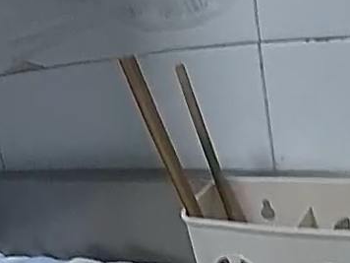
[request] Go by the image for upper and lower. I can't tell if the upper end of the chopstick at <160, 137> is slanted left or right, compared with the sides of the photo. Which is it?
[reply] left
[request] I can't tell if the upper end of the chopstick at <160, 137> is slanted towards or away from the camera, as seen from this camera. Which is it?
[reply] towards the camera
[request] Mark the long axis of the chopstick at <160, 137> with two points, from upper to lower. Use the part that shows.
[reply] <125, 55> and <196, 219>
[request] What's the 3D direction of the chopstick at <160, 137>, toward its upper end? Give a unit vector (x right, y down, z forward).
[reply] x=-0.39, y=-0.90, z=-0.20
